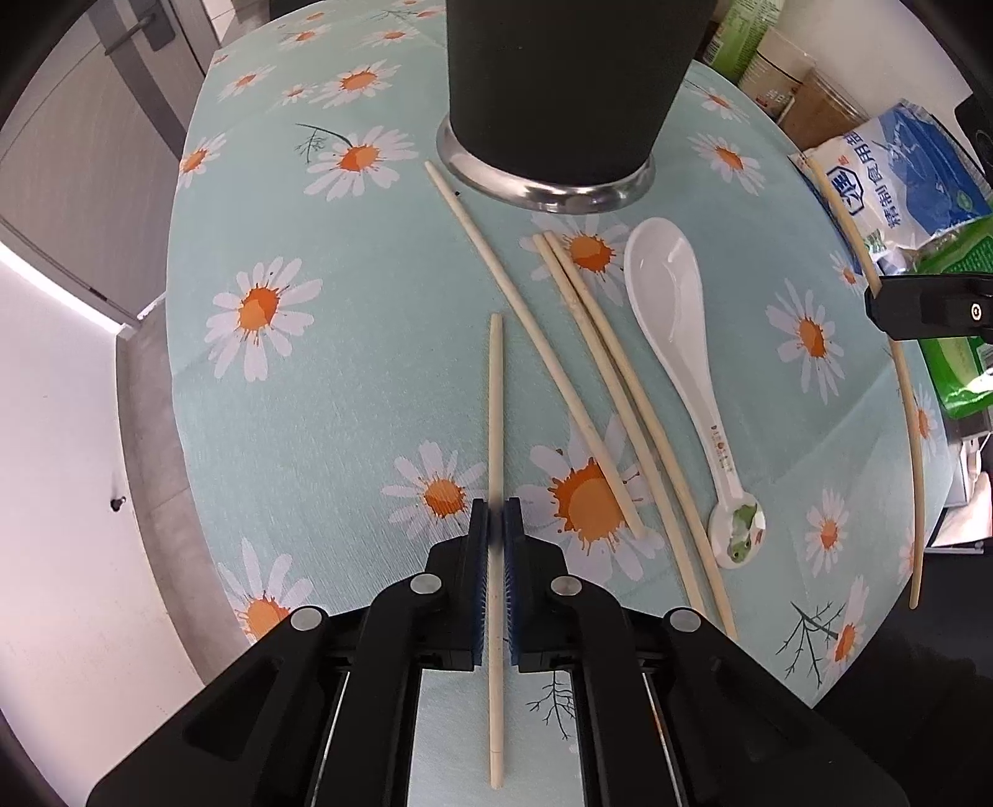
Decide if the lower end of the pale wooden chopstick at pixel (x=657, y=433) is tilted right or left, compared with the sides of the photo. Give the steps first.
Ends: lower (x=733, y=641); upper (x=549, y=236)
Result: Right
